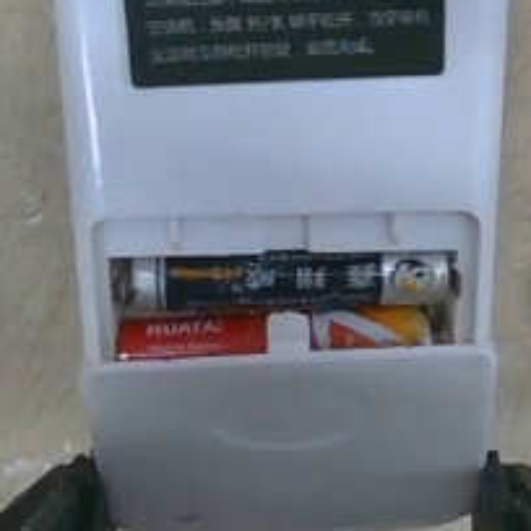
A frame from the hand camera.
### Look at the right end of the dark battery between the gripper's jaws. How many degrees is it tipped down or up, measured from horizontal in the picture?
1° up

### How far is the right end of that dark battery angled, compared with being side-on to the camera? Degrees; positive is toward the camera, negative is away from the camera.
0

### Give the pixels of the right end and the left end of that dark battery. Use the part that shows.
(456, 279) and (113, 284)

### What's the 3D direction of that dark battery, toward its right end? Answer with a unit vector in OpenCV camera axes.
x=1.00, y=-0.01, z=-0.01

